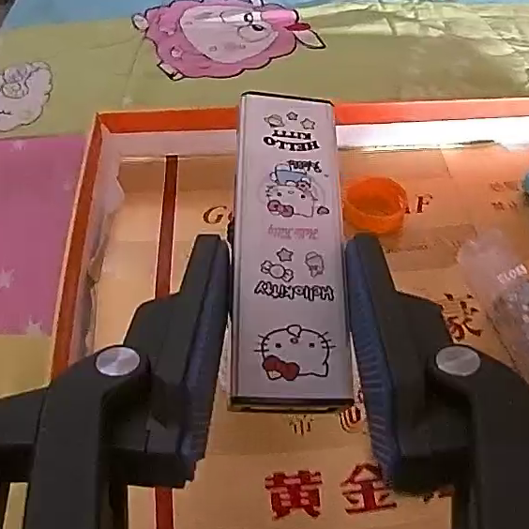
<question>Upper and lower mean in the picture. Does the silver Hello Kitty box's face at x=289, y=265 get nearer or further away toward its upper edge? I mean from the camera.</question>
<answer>Further away</answer>
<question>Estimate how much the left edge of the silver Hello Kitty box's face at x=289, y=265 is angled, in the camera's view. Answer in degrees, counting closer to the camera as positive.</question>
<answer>10</answer>
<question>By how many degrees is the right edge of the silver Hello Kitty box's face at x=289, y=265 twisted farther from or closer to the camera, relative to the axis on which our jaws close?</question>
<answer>8° farther</answer>
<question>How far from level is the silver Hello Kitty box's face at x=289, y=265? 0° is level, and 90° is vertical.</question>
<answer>12°</answer>
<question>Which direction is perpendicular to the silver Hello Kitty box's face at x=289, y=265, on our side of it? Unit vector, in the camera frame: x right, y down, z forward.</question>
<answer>(0.12, -0.41, -0.91)</answer>
